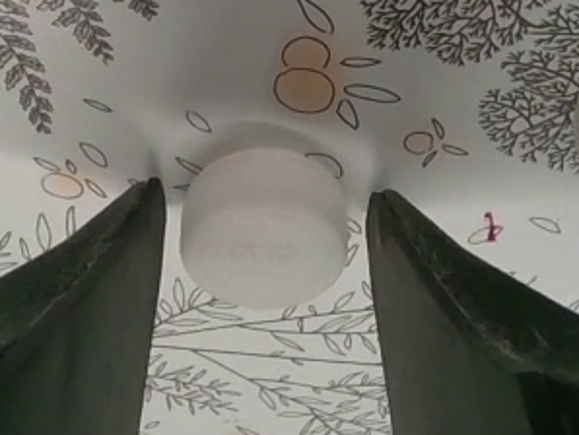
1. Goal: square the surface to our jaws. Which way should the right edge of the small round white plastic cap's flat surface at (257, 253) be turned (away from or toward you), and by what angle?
0 degrees
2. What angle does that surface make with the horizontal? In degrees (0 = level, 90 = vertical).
11 degrees
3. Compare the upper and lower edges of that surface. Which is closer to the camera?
Upper
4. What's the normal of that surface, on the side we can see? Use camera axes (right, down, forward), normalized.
(0.01, 0.56, -0.83)
